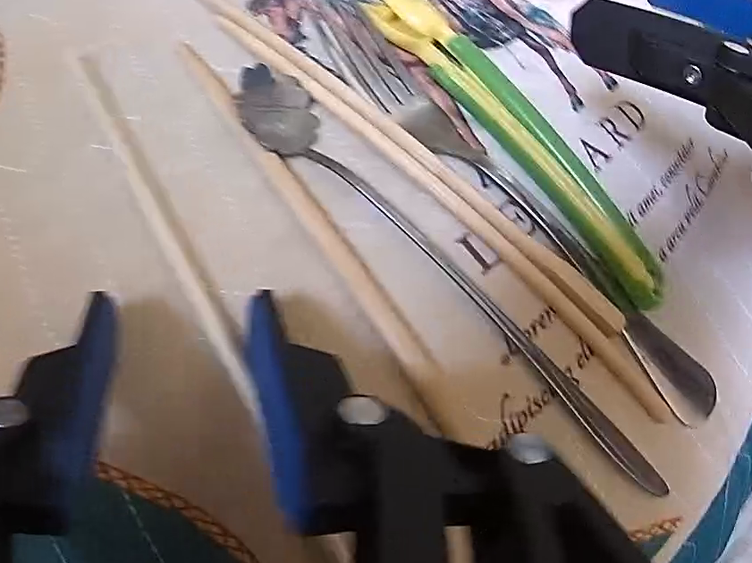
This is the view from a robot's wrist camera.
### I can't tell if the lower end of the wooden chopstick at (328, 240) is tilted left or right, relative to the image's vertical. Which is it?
Right.

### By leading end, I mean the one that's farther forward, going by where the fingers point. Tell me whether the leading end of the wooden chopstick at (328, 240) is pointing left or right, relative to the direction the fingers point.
Left.

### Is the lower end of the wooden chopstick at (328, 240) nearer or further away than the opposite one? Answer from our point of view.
Nearer.

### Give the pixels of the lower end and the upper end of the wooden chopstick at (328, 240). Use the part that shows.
(468, 438) and (177, 46)

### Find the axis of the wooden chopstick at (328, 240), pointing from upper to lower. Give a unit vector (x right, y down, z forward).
[0.59, 0.78, -0.19]

